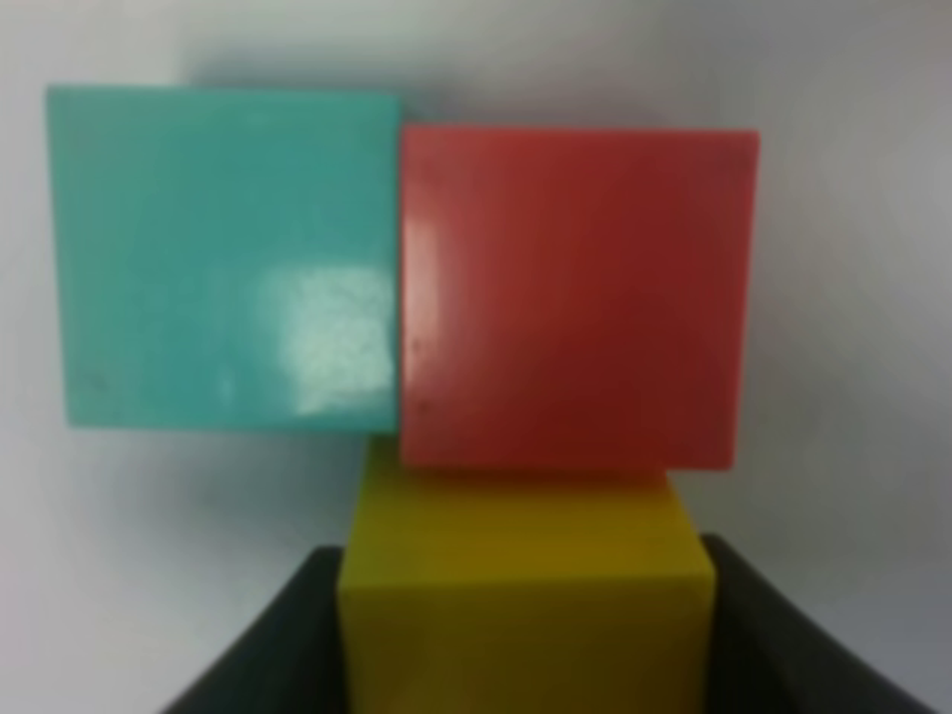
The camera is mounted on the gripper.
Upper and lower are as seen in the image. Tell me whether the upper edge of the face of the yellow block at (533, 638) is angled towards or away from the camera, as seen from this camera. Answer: towards
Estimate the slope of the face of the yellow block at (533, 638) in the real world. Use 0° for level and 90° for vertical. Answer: 8°
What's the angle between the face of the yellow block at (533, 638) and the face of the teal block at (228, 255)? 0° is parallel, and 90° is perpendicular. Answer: 8°
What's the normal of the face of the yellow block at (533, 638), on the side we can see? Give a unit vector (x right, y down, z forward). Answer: (0.06, 0.26, -0.96)
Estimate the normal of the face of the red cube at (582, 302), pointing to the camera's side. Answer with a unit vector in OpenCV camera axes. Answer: (-0.02, 0.17, -0.99)
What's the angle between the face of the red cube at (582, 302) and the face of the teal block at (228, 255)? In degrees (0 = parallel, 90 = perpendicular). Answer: 1°
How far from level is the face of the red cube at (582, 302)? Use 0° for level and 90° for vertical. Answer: 1°
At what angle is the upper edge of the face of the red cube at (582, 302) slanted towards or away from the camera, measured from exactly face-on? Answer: towards by 6°
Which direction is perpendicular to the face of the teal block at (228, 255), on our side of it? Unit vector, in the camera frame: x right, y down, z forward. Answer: (-0.01, 0.15, -0.99)
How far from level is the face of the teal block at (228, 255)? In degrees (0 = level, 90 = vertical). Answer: 2°
